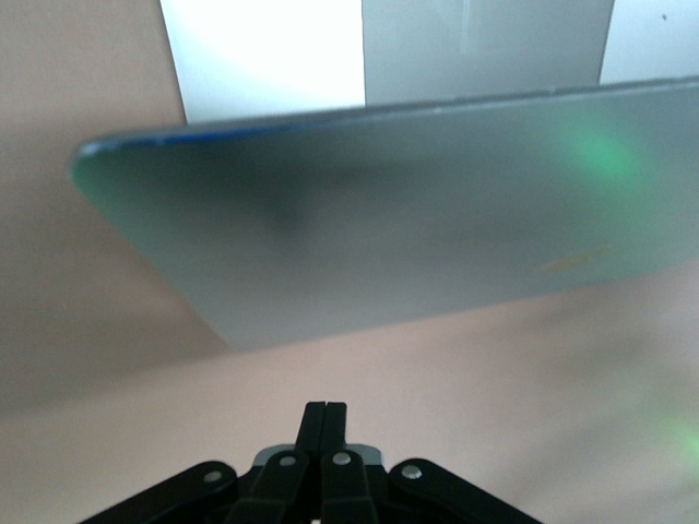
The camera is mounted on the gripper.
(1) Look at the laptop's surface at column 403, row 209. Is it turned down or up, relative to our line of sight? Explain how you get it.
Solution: Normal (right, down, forward): [0.23, 0.56, -0.79]
Result: Down
